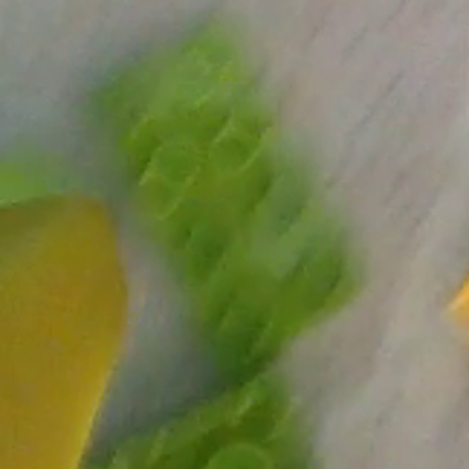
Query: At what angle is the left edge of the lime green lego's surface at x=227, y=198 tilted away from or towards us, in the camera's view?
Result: towards by 2 degrees
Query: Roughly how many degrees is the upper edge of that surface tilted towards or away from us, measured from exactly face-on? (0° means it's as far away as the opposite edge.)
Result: towards by 3 degrees
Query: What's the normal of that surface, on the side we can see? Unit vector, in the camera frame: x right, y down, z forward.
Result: [0.04, 0.08, -1.00]
